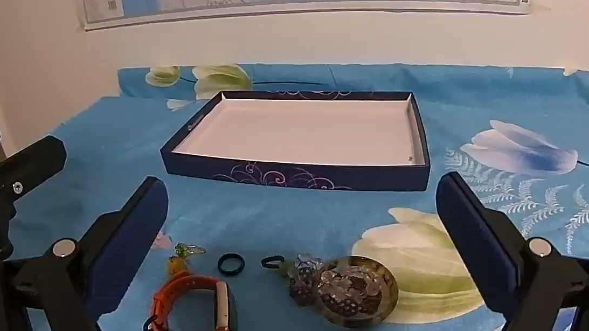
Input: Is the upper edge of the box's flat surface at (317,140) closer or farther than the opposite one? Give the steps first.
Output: Normal (right, down, forward): (-0.08, -0.79, -0.60)
Result: farther
